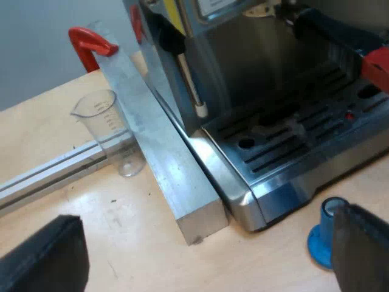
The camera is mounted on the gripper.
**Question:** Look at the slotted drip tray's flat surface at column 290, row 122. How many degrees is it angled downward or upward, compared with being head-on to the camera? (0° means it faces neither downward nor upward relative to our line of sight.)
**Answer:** Upward by 48°

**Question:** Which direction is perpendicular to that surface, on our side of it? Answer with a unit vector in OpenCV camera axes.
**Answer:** (-0.24, -0.70, -0.68)

